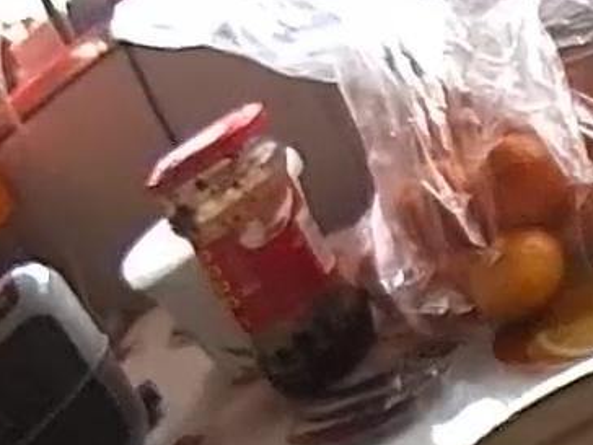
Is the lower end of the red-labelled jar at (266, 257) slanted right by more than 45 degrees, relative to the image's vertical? No.
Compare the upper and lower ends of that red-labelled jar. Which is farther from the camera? The lower end.
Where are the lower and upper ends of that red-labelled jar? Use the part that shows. (334, 383) and (204, 129)
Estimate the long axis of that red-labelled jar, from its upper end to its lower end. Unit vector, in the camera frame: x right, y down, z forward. (0.47, 0.85, 0.23)
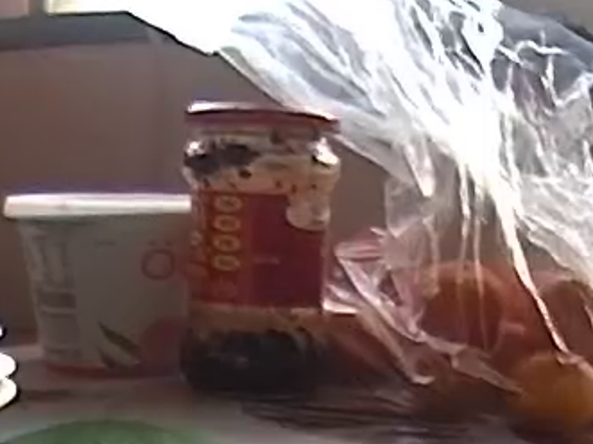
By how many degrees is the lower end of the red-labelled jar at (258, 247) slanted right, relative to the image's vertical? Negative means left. -2
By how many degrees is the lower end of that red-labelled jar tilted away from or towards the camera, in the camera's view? Away from the camera by 5 degrees.
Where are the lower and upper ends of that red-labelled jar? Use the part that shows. (251, 394) and (263, 103)
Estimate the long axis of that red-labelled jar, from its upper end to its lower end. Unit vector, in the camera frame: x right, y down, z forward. (-0.06, 1.00, 0.06)
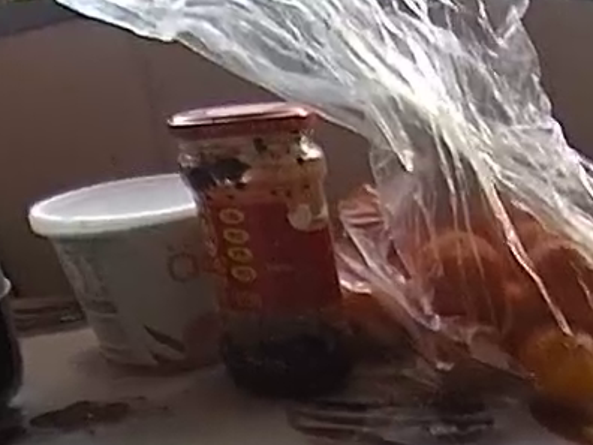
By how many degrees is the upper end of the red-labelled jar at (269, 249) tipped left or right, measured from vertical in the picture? Left by 11 degrees.
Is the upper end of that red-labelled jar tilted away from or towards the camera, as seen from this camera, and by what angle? Towards the camera by 14 degrees.
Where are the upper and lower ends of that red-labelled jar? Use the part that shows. (236, 104) and (293, 397)
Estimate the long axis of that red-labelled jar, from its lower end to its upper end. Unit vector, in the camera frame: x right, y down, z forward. (-0.11, -0.97, -0.21)
